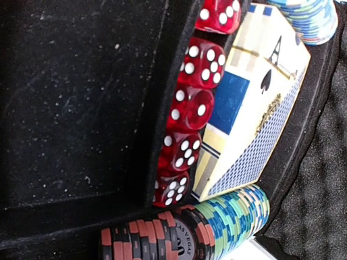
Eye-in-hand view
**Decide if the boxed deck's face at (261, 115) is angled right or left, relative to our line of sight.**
Right

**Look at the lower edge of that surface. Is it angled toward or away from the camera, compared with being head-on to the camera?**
Away

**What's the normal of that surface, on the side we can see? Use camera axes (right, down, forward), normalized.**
(0.63, 0.43, -0.65)

